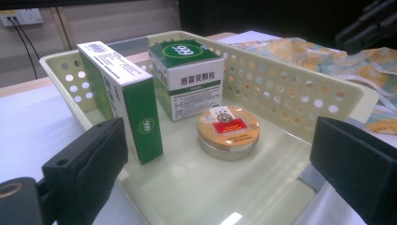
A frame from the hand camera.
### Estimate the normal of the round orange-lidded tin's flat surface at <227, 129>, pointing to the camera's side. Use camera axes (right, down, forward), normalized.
(0.00, -0.79, -0.61)

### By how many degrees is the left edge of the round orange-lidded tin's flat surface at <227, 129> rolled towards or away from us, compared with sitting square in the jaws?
0°.

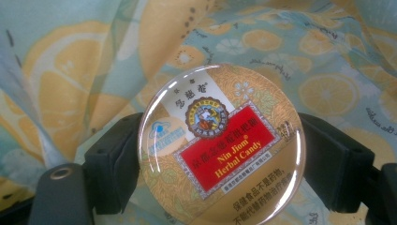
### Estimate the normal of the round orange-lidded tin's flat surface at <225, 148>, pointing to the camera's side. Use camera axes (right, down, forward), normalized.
(0.06, -0.27, -0.96)

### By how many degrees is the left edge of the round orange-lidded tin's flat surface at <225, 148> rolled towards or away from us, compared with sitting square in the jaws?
4° towards.

